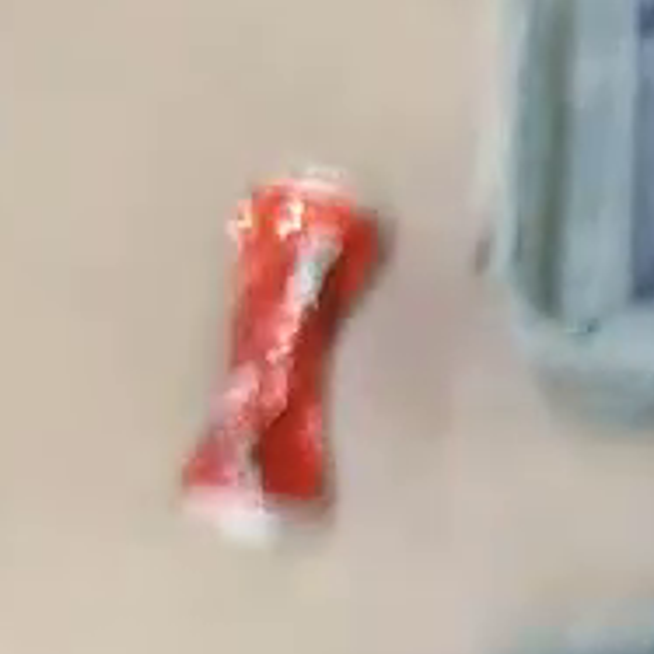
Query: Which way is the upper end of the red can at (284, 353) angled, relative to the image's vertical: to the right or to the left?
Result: To the right.
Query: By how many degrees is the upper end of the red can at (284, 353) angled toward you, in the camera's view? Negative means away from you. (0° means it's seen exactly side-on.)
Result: -13
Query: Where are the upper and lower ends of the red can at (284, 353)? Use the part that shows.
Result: (325, 171) and (248, 537)
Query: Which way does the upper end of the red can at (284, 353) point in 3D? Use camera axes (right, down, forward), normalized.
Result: x=0.19, y=-0.95, z=0.25
